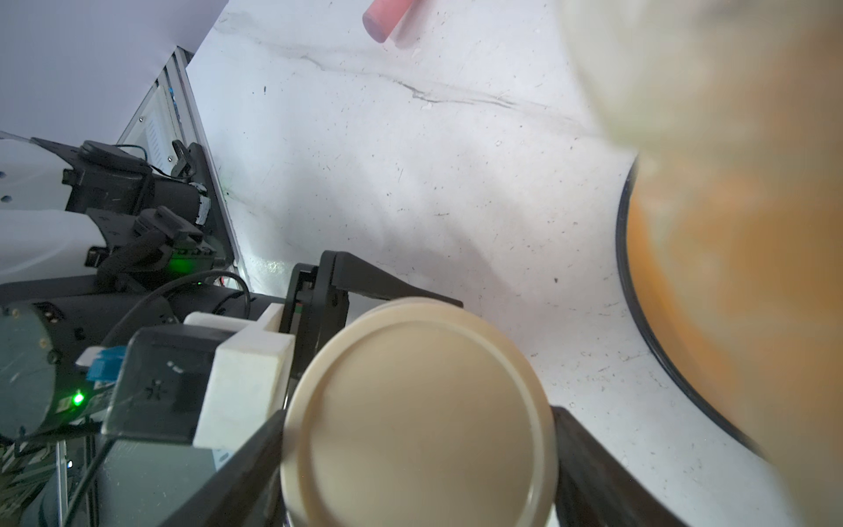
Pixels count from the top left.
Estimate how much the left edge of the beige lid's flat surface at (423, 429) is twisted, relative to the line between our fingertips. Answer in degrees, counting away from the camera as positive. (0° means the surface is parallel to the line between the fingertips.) 2
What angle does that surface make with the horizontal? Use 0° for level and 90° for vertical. 24 deg.
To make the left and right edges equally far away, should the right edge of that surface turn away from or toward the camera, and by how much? Turn it away from the camera by 2 deg.
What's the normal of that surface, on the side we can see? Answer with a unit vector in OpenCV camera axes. x=-0.03, y=-0.05, z=-1.00
